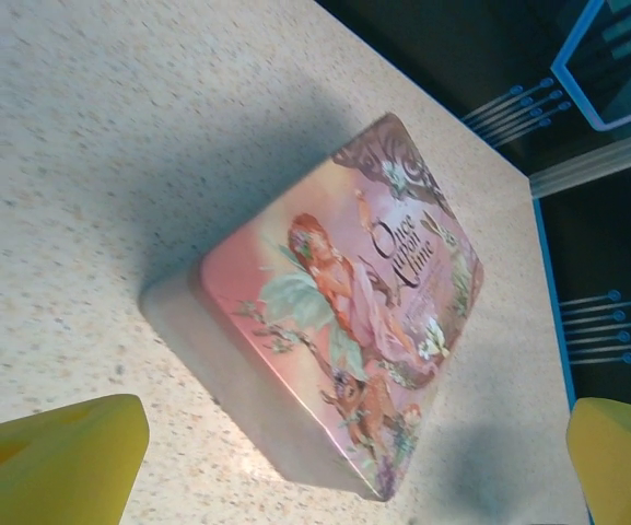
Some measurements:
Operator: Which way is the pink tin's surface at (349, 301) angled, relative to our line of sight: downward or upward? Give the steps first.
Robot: Normal (right, down, forward): (0.66, -0.24, -0.72)
Result: up
